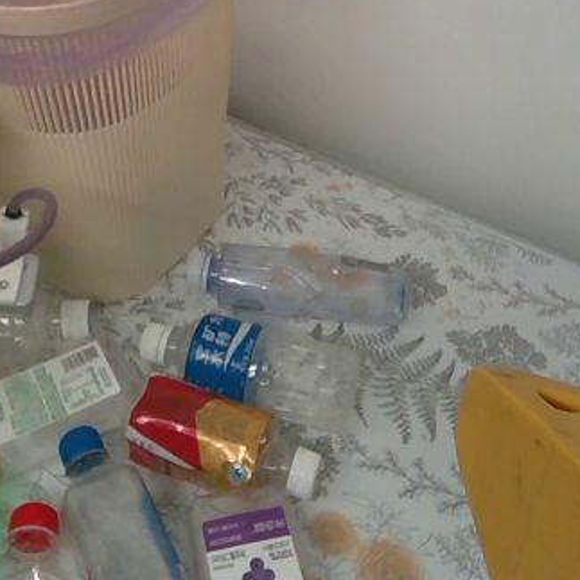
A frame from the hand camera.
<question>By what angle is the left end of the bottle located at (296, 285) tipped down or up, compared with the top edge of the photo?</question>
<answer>6 deg up</answer>
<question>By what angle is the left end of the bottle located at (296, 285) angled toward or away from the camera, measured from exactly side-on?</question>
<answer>6 deg away</answer>
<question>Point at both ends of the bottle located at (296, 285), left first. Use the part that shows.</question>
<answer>(186, 273) and (411, 298)</answer>
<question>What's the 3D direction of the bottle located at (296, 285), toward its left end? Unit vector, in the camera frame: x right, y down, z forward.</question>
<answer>x=-0.99, y=-0.10, z=0.10</answer>
